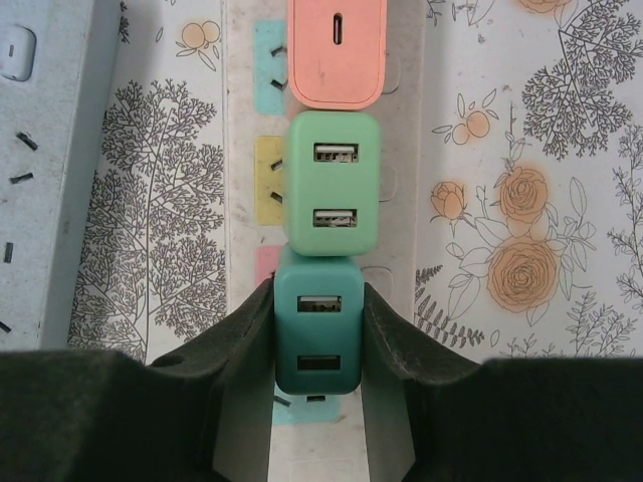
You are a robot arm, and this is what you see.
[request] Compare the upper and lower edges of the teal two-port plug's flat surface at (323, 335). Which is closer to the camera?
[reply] upper
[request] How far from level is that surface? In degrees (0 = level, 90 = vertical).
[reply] 3°
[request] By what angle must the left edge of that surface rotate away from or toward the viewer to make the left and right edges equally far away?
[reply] turn it away from the viewer by 4°
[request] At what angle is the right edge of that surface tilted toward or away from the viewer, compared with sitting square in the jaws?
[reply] away by 4°
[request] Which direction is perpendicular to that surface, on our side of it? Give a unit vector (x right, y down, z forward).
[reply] x=0.07, y=0.14, z=-0.99
